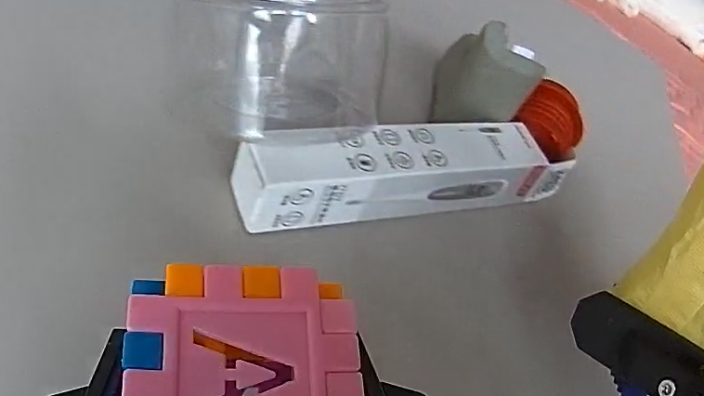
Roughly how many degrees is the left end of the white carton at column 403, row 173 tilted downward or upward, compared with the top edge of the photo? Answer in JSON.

{"direction": "down", "degrees": 5}

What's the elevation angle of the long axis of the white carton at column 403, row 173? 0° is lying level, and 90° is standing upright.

1 degree

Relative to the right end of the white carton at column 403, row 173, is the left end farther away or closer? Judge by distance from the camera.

closer

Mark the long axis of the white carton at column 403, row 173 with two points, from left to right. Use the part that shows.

column 232, row 189 and column 574, row 158

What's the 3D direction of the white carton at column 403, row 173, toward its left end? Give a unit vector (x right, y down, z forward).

(-0.86, 0.10, -0.51)

